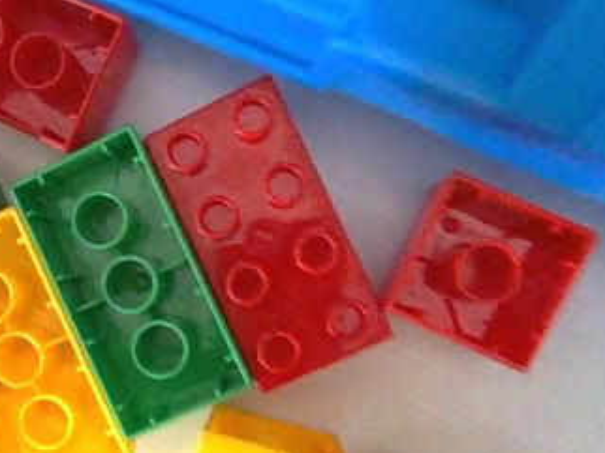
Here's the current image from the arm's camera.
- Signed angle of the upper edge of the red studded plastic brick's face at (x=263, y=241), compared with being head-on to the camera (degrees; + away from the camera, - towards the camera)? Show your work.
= Normal (right, down, forward): (0.05, -0.07, -1.00)
Result: 3
